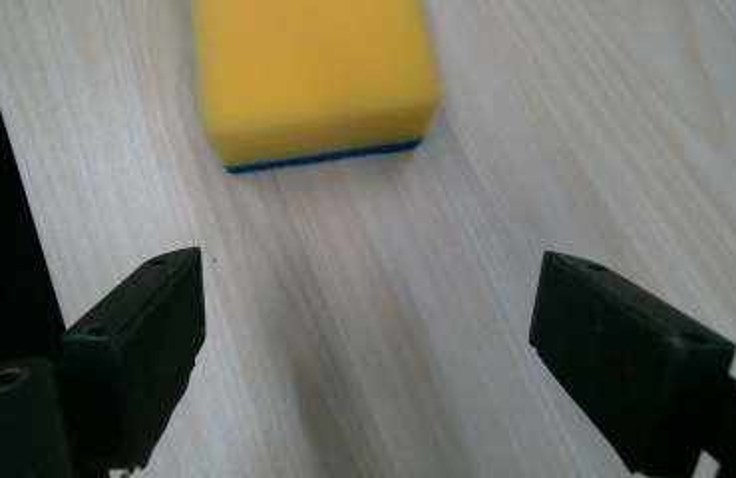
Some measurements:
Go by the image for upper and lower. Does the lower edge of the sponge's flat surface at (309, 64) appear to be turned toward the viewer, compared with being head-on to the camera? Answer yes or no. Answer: Yes.
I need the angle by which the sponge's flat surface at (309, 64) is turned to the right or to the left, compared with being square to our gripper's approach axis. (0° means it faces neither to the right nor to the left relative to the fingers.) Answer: 1° to the left.
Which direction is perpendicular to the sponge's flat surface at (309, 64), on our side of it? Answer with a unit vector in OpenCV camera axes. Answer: (0.10, -0.15, -0.98)
